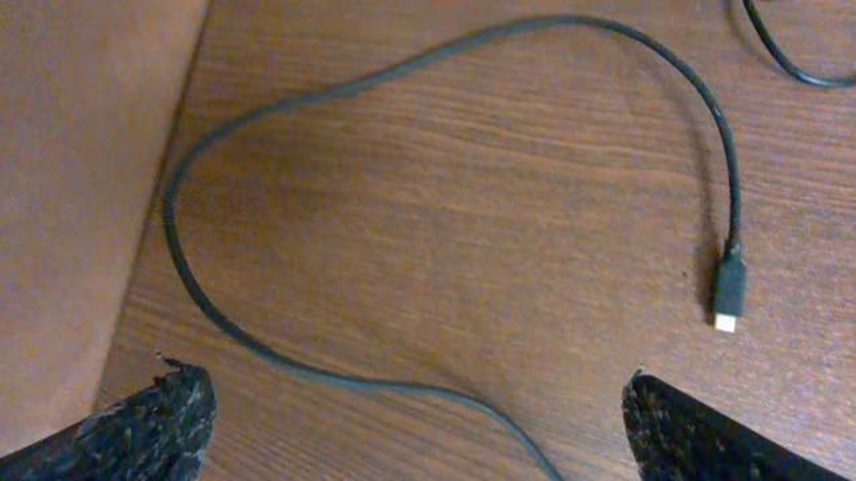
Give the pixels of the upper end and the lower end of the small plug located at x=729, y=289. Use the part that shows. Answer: x=734, y=247 and x=725, y=330
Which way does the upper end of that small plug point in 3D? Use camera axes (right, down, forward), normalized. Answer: [0.20, -0.97, 0.13]
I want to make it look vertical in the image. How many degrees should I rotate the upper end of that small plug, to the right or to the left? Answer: turn it to the left by 6°
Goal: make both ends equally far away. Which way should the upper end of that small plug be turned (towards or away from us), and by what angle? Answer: turn it towards us by 8°
